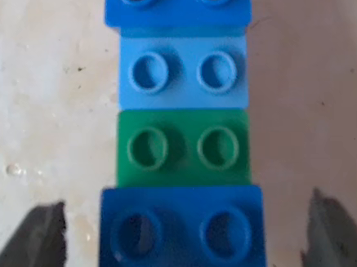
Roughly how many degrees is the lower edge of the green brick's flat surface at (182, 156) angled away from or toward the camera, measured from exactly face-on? 6° toward
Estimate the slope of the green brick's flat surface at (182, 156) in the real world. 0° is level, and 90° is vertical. 9°
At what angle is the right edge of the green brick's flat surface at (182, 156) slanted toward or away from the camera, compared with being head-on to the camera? 2° toward
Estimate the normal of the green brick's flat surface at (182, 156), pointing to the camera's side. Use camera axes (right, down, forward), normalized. (-0.05, -0.14, -0.99)
